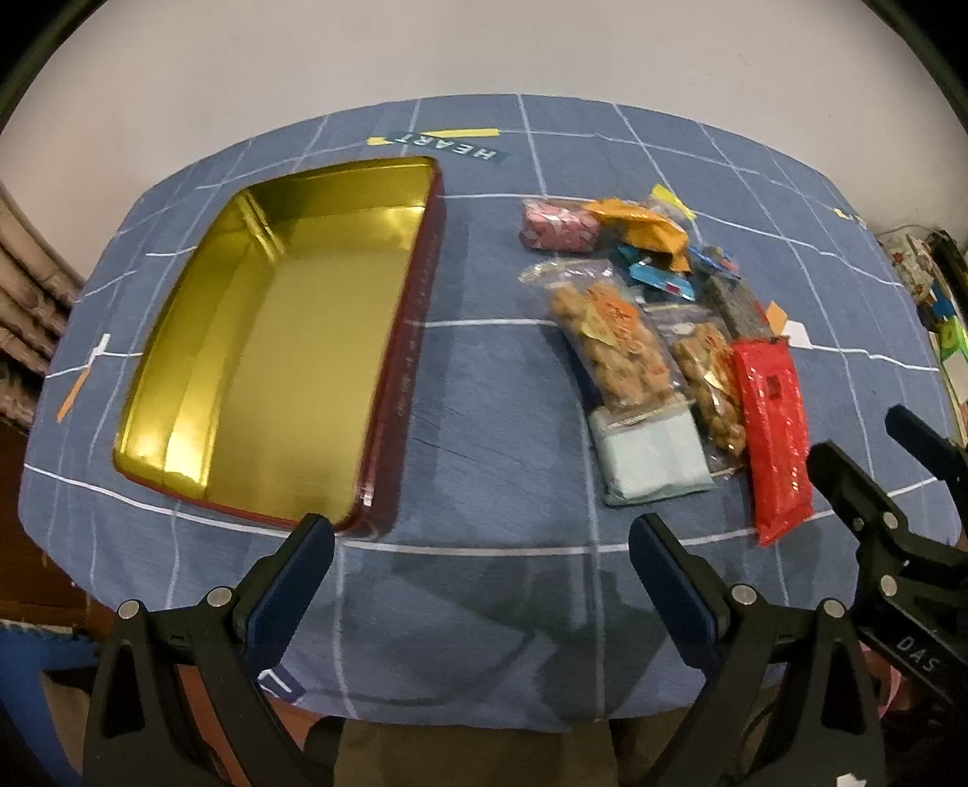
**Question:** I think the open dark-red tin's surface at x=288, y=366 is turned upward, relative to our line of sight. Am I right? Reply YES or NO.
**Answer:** YES

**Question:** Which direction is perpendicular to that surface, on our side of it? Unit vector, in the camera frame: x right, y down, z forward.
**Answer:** [-0.01, -0.40, -0.91]

